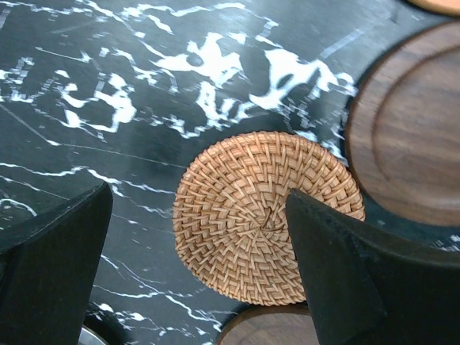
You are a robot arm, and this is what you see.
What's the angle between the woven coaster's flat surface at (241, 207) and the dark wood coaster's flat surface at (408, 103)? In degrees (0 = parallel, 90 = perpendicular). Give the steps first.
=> Normal (right, down, forward): (-0.11, 0.31, -0.94)
Other normal: (-0.05, 0.36, -0.93)
Result: 5°
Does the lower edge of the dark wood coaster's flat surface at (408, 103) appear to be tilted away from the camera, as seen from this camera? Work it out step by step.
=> Normal (right, down, forward): (-0.05, 0.36, -0.93)
Result: yes
